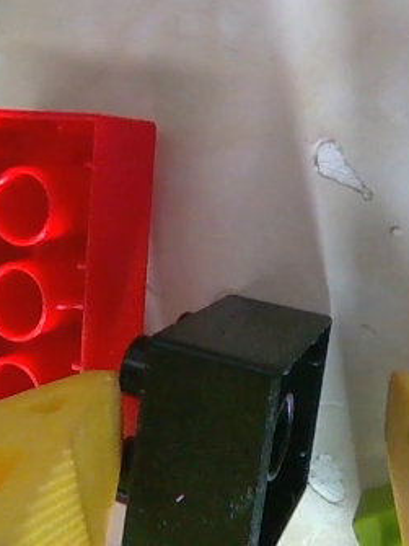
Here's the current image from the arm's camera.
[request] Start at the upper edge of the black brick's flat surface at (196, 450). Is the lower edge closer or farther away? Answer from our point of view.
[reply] farther away
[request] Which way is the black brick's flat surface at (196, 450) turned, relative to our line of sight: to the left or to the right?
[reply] left
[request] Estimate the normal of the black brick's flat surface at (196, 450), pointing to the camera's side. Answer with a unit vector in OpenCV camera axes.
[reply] x=-0.36, y=0.13, z=-0.92
